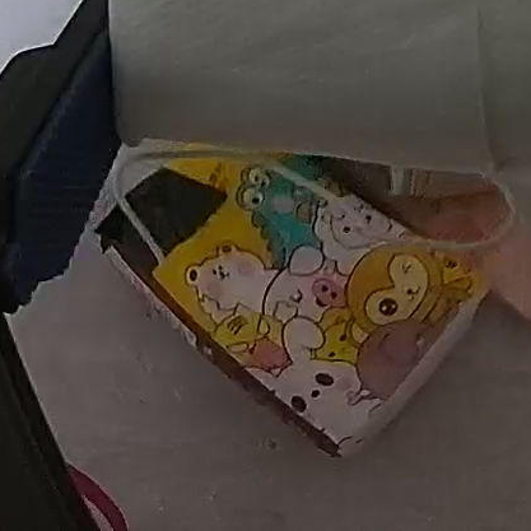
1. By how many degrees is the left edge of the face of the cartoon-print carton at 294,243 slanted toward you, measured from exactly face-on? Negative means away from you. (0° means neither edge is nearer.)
-10
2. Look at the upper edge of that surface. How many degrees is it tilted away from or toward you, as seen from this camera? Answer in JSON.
{"direction": "away", "degrees": 12}
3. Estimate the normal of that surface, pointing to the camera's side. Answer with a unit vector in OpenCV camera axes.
x=-0.20, y=-0.17, z=-0.96
